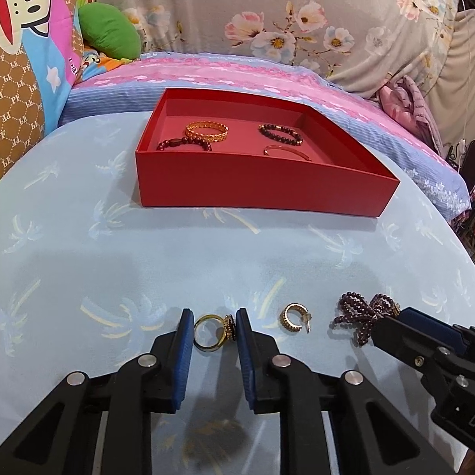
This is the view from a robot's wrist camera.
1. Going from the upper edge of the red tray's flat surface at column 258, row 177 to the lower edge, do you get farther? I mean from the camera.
Yes.
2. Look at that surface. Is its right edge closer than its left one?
No.
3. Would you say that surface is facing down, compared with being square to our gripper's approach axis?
Yes.
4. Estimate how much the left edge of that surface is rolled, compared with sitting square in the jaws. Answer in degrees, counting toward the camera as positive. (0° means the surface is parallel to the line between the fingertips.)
5
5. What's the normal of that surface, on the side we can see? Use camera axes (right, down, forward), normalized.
(0.15, 0.75, -0.65)
